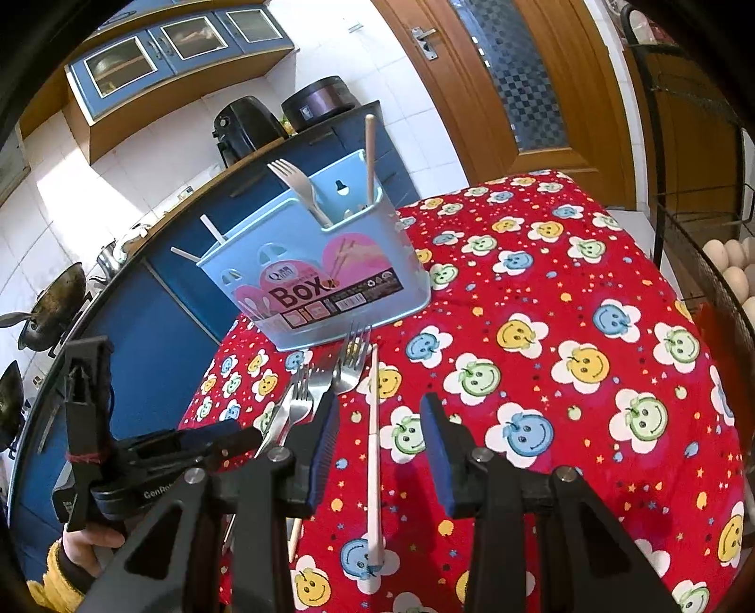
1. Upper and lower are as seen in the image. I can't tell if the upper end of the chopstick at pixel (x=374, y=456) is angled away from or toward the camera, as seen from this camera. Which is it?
away from the camera
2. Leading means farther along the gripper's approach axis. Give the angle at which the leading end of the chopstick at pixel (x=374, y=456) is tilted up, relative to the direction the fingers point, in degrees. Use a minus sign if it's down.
26
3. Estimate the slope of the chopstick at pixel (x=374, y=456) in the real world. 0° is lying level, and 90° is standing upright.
1 degree
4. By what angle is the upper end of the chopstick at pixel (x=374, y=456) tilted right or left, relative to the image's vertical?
0 degrees
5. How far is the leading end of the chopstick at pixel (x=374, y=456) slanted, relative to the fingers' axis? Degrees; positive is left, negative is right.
1
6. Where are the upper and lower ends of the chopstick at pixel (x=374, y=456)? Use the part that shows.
(x=374, y=344) and (x=374, y=565)
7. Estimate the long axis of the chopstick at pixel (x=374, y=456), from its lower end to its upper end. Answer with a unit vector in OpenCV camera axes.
[-0.01, -0.60, 0.80]
